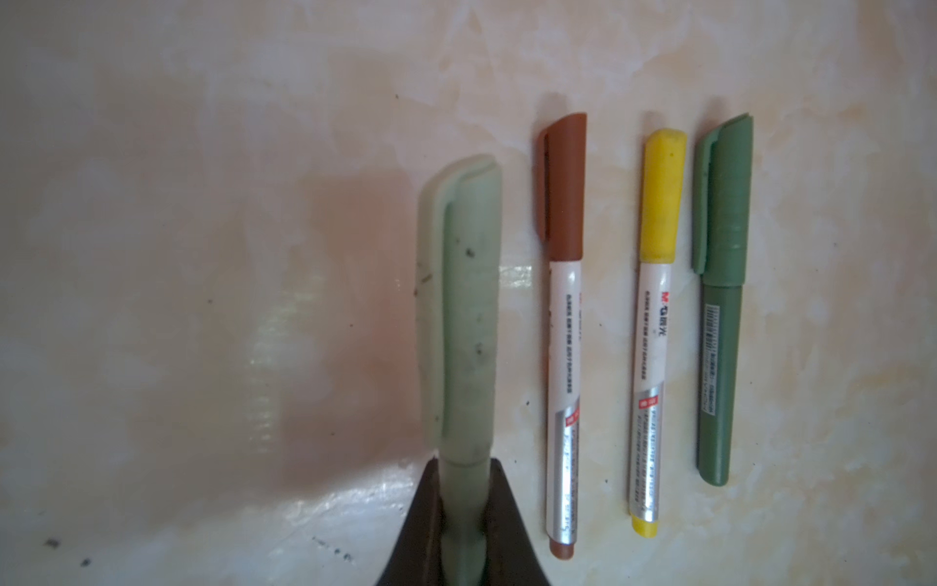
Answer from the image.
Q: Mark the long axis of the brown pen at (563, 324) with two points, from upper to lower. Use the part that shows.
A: (562, 115) and (564, 560)
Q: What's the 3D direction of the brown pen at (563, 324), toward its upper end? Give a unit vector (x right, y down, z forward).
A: (-0.04, -0.99, -0.14)
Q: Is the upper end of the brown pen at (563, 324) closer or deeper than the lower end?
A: closer
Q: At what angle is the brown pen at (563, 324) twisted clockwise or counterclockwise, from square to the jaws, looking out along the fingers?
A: 2° counterclockwise
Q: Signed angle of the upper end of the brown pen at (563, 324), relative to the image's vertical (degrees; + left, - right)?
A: 0
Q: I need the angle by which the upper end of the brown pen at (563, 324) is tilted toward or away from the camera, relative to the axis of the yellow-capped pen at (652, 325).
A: 0°
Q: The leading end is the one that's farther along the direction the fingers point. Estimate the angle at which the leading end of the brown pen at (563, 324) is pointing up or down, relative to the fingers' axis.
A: 70° up
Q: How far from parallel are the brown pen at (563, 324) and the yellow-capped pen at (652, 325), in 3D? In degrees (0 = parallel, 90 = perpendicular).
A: 2°
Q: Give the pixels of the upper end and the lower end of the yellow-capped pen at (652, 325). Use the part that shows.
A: (665, 128) and (638, 534)
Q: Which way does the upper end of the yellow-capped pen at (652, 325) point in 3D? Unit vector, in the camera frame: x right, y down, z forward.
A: (-0.01, -0.99, -0.15)
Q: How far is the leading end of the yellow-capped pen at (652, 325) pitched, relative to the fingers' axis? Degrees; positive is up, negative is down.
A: 71
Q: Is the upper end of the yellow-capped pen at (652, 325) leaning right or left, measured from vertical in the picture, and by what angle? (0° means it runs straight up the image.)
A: 4° right
